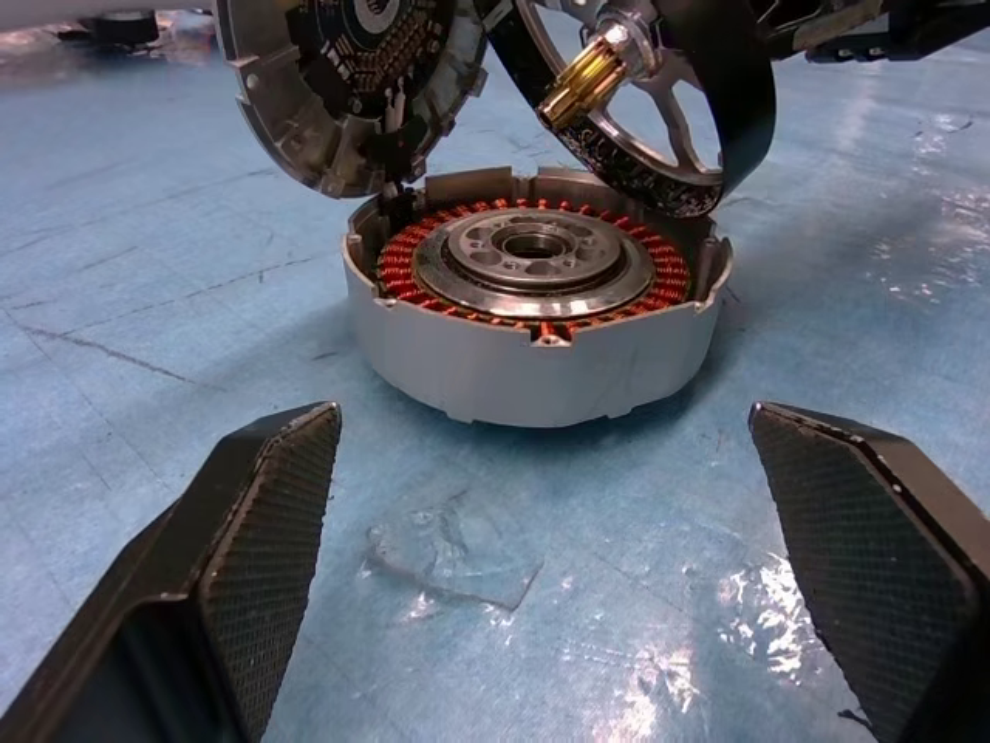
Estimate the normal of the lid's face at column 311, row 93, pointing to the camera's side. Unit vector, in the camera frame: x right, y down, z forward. [0.90, 0.30, -0.31]
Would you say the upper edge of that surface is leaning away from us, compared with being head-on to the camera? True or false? false
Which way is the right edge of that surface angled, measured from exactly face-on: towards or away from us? away from us
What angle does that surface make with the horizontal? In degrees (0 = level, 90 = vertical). 88°
